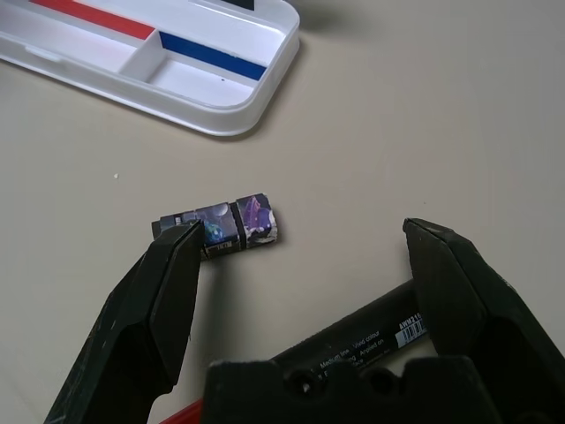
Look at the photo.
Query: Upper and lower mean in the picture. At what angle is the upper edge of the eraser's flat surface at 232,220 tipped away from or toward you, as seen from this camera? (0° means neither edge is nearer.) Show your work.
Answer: Normal (right, down, forward): (0.09, -0.42, -0.90)
Result: Away from me by 24 deg
